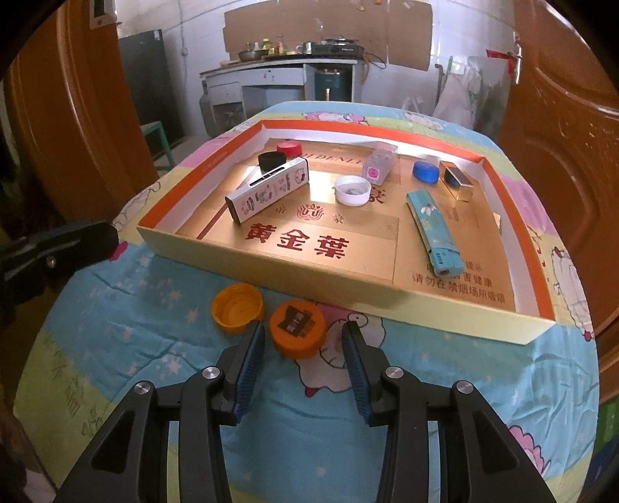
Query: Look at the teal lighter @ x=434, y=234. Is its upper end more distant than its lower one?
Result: Yep.
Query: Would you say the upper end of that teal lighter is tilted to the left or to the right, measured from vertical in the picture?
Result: Left.
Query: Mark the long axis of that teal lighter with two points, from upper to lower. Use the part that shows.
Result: x=414, y=189 and x=451, y=279
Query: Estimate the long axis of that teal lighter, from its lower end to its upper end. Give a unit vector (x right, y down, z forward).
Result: (0.01, -0.78, 0.63)
